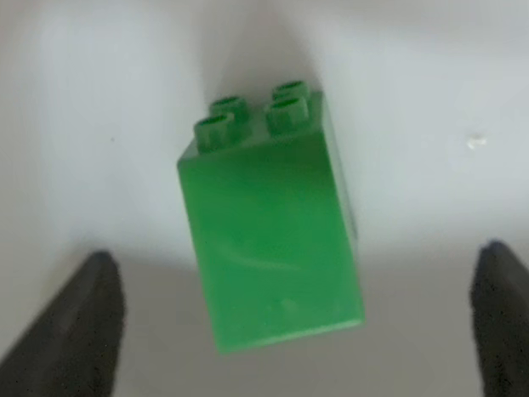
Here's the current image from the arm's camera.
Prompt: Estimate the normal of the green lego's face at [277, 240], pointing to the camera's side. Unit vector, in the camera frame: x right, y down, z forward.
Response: [-0.12, 0.37, -0.92]

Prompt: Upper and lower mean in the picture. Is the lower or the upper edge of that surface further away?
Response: Lower

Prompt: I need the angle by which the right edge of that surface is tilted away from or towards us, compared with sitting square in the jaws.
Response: 4 degrees towards

